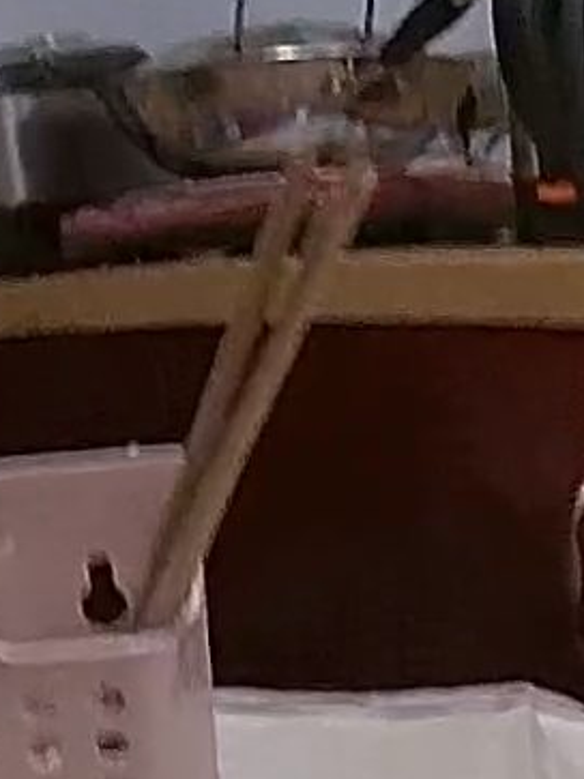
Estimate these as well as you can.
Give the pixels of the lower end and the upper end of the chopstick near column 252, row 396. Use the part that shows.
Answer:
column 141, row 630 and column 366, row 166
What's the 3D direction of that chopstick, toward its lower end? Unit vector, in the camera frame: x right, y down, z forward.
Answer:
(-0.40, 0.82, 0.41)
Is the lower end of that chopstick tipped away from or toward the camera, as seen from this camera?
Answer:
Away.
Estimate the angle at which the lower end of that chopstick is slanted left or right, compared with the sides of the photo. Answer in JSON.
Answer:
{"direction": "left", "degrees": 26}
